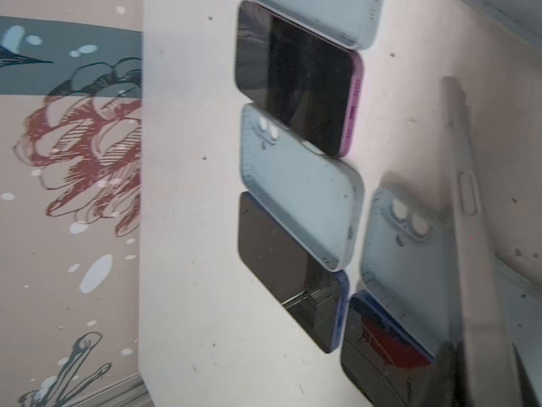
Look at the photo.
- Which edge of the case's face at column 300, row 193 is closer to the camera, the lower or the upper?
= Upper.
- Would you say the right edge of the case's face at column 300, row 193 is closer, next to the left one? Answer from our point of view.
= Yes.
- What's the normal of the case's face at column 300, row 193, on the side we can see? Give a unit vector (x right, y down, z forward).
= [-0.88, 0.20, -0.42]
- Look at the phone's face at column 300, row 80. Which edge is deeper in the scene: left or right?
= Left.
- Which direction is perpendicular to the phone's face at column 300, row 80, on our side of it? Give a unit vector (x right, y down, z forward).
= [-0.87, 0.21, -0.44]
